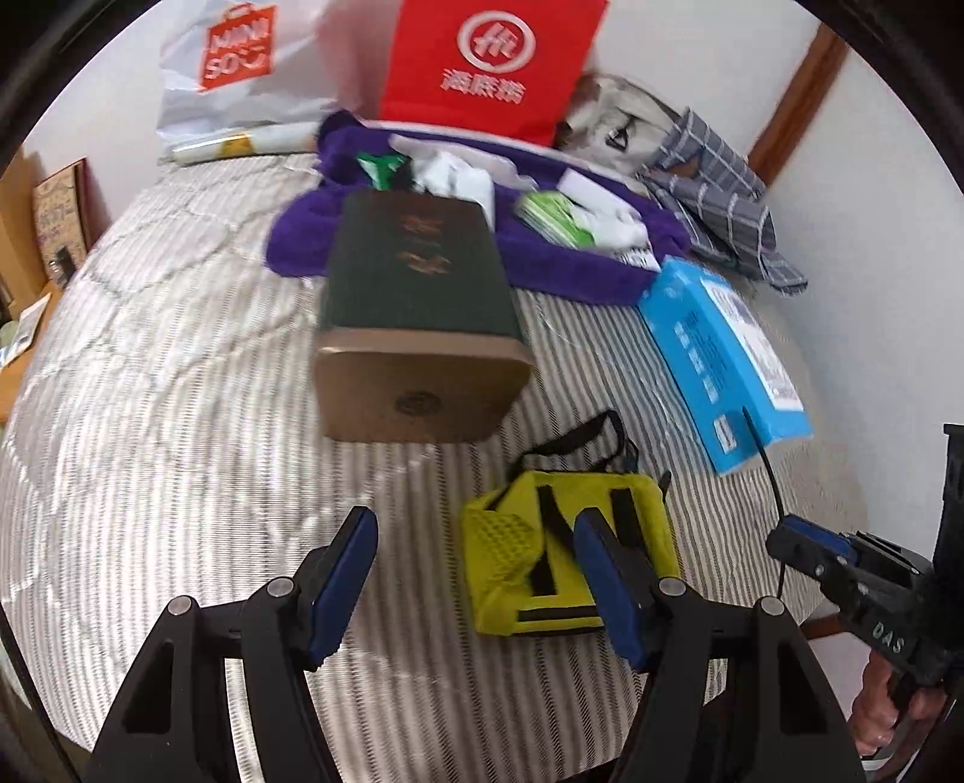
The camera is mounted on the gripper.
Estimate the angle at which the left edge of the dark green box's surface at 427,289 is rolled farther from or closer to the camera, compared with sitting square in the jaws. 13 deg closer
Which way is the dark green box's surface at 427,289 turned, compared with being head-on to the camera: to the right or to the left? right
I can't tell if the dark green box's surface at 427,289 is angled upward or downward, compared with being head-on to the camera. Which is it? up
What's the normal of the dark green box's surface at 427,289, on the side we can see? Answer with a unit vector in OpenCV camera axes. x=0.26, y=-0.55, z=-0.80
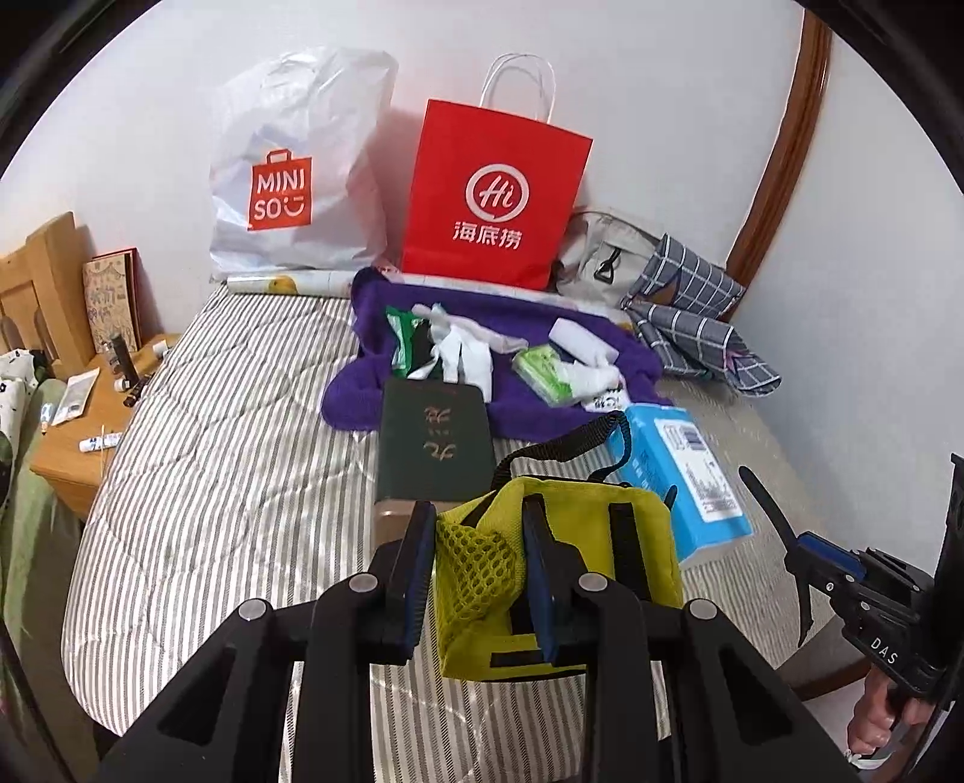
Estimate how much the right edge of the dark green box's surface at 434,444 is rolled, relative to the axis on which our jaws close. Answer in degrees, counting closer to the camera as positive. -11
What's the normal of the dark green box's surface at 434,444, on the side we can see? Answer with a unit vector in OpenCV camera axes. x=0.22, y=-0.74, z=-0.64
